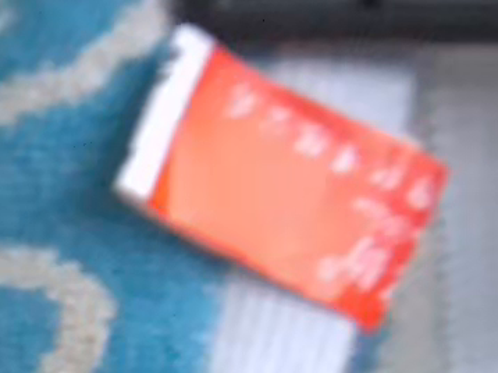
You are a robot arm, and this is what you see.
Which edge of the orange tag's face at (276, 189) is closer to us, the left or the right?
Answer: left
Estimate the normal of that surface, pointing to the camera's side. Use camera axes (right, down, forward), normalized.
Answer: x=0.34, y=-0.02, z=-0.94
